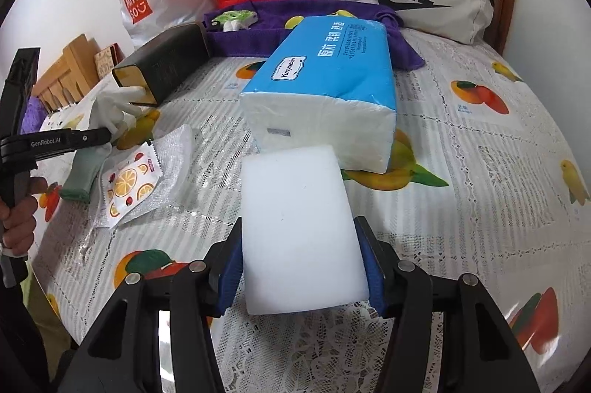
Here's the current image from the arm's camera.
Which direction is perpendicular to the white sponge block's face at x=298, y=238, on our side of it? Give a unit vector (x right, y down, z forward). [-0.10, -0.47, -0.87]
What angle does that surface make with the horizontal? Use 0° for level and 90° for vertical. 2°.
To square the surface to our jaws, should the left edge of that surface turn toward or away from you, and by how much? Turn it toward me by 5°.
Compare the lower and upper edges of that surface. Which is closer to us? Lower.
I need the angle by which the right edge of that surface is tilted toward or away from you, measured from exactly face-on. Toward by 6°.
